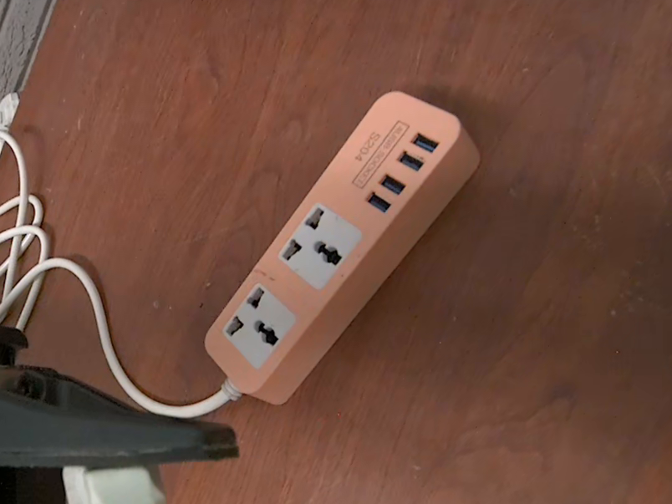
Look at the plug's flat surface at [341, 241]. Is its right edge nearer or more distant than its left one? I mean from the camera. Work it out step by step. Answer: Normal (right, down, forward): [-0.41, -0.32, -0.85]
Result: nearer
